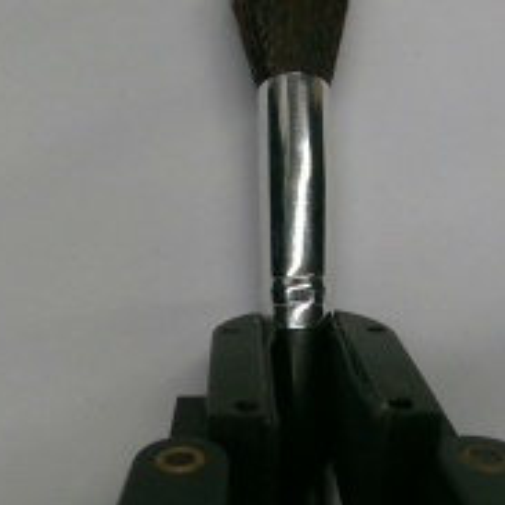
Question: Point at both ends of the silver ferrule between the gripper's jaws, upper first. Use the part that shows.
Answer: (291, 73) and (297, 327)

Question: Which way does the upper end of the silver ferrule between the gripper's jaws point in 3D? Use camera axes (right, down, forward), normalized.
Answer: x=-0.01, y=-0.97, z=0.23

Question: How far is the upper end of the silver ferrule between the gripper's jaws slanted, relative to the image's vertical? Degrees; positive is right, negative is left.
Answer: -1

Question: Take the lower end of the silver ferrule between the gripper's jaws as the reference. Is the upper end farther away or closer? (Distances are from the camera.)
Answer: Farther away

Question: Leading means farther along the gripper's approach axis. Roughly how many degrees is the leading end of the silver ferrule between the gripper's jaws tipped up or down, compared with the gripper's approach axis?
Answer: 65° up

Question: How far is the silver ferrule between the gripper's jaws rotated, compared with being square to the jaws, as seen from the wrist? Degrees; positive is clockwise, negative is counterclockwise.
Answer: -1

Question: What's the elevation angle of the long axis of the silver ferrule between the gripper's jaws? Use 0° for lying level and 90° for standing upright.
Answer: 2°

